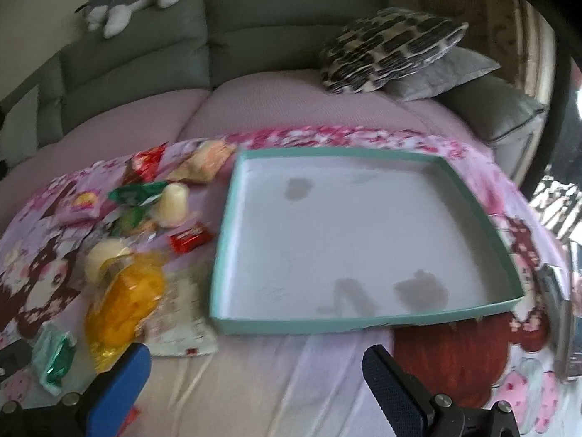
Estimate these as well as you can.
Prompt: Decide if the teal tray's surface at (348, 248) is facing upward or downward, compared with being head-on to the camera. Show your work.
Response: Normal (right, down, forward): (-0.06, -0.72, -0.69)
Result: upward

